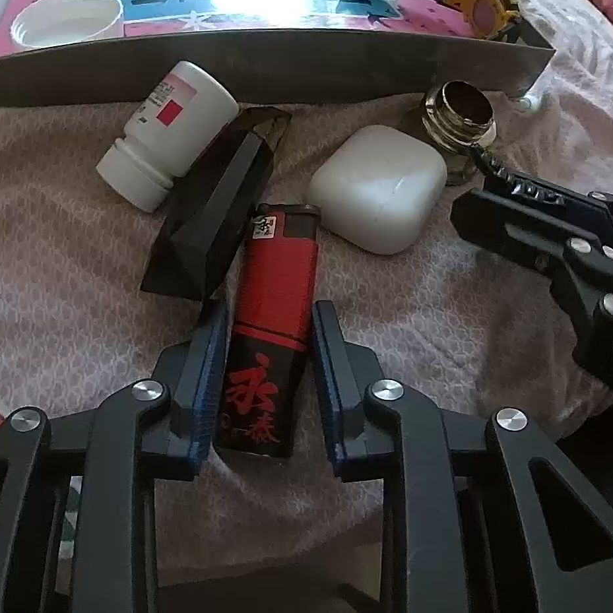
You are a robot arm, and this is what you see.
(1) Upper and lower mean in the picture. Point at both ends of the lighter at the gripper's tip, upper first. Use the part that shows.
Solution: [288, 202] and [251, 453]
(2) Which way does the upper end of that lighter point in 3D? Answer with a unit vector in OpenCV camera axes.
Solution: x=0.11, y=-0.96, z=0.25
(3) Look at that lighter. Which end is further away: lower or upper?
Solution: the upper end
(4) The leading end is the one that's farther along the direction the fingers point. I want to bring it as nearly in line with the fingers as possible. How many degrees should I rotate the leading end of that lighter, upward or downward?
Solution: turn it 47 degrees downward
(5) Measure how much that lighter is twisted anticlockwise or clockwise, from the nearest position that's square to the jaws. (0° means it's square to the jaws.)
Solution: 11 degrees clockwise
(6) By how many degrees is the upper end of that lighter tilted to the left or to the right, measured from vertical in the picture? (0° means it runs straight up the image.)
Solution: 8 degrees to the right
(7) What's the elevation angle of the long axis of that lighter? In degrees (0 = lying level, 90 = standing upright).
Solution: 5 degrees
